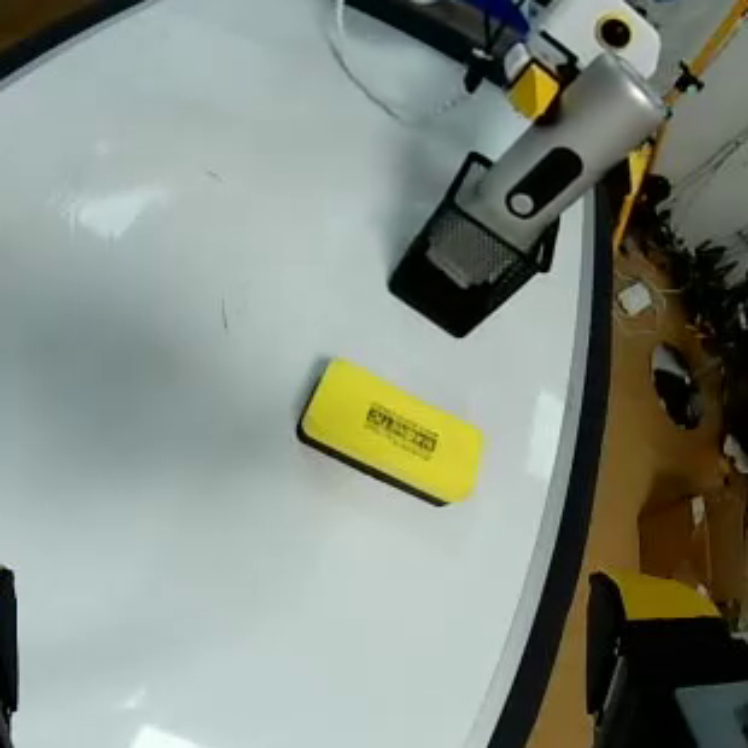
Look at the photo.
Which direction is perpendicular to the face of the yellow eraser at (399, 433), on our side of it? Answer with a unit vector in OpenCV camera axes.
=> (0.35, -0.38, -0.85)
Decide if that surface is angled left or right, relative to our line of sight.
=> Right.
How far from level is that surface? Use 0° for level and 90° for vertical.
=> 3°.
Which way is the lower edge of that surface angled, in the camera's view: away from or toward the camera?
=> Toward.
